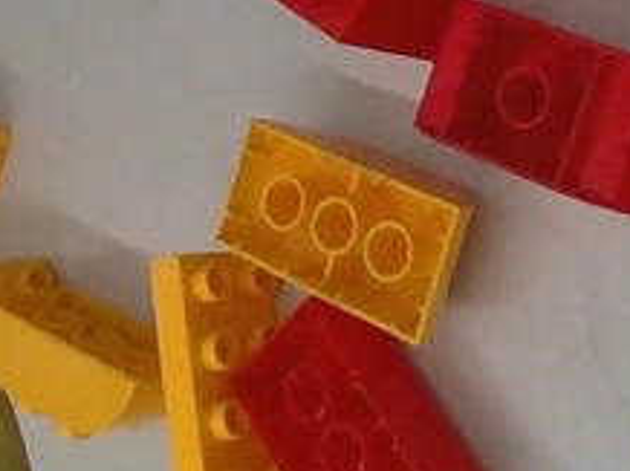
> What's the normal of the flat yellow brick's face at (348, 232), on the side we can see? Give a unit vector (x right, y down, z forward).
x=-0.63, y=-0.03, z=-0.78
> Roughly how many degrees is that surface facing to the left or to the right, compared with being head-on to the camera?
37° left
